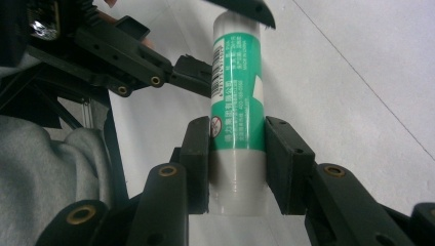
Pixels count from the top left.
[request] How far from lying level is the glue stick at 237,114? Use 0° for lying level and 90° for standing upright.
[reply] 10°.
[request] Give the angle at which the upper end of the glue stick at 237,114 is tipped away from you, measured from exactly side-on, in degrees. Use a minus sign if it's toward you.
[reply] 8
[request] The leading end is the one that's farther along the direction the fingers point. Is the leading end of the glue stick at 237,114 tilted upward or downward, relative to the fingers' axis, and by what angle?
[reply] 67° upward.
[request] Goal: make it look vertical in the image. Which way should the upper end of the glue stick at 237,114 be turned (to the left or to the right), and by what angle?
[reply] Turn it 2° to the right.
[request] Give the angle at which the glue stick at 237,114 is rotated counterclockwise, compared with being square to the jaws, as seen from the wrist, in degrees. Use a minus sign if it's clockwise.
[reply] 2
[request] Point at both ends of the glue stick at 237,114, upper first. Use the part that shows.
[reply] 234,11 and 240,215
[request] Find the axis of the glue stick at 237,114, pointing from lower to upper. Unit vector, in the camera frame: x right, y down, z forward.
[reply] (-0.02, -1.00, 0.08)
